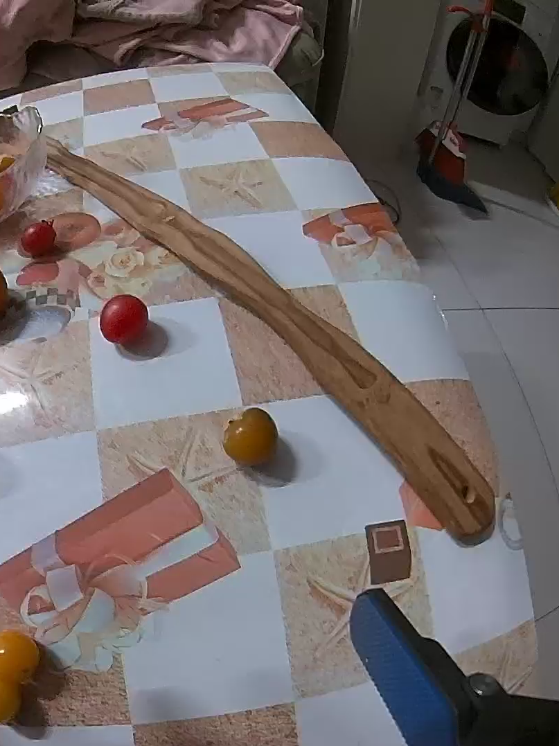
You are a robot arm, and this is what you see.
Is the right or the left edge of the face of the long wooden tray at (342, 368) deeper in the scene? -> right
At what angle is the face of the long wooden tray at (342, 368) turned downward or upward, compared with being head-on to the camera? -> up by 34°
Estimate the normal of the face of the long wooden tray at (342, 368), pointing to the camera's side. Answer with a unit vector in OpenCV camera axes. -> [0.18, -0.53, -0.83]
